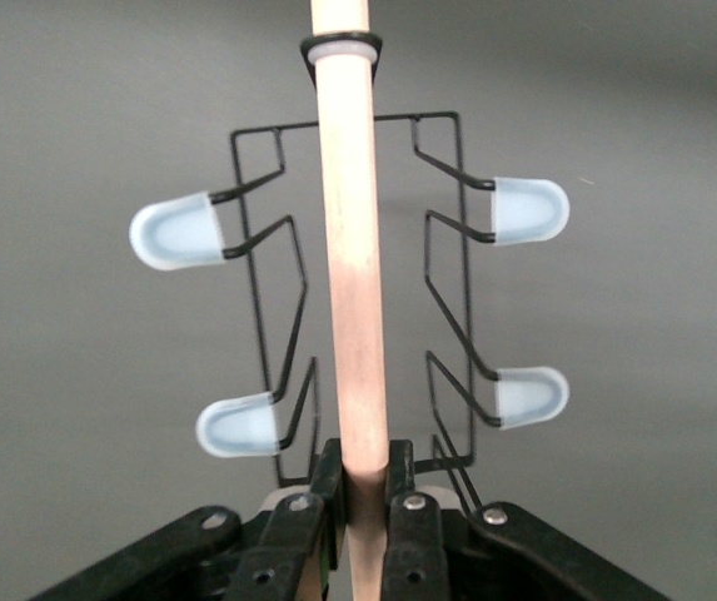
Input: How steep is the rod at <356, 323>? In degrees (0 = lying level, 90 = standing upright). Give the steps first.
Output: Ends: upper <342, 54>; lower <371, 600>
Axis, lower to upper (right, down, forward): (-0.05, -0.98, -0.20)
Up: (-0.01, 0.21, -0.98)
Result: 0°.
